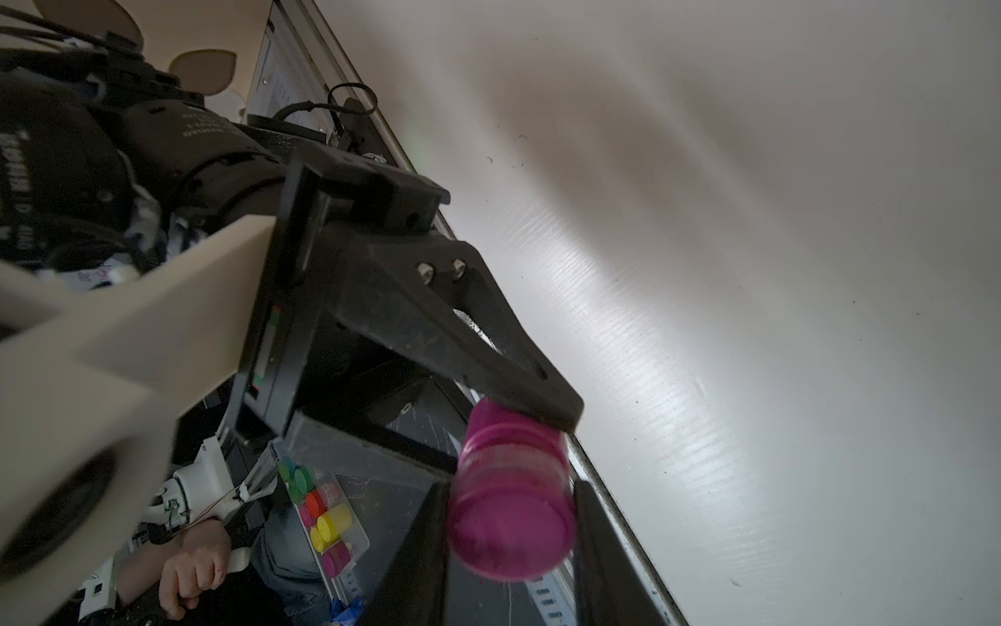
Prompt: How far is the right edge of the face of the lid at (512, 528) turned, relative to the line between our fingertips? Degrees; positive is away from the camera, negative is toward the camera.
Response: -2

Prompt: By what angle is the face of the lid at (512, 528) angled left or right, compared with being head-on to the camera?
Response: Left by 2°

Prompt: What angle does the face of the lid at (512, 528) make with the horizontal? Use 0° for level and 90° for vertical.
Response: 31°

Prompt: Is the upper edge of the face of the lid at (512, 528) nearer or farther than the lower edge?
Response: Nearer

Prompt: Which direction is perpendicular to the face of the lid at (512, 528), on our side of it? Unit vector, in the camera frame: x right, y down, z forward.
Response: x=-0.05, y=0.22, z=-0.97

